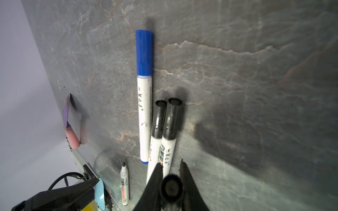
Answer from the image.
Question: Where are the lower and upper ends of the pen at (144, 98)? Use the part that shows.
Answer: (145, 163) and (143, 30)

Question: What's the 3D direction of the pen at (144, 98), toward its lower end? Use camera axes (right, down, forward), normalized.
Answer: (-0.07, 0.90, 0.43)

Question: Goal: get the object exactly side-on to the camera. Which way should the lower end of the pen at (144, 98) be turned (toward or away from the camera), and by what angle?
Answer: turn it toward the camera by 29°

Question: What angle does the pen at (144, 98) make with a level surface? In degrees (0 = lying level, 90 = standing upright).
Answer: 1°

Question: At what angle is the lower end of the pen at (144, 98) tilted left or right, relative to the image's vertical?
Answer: right by 1°

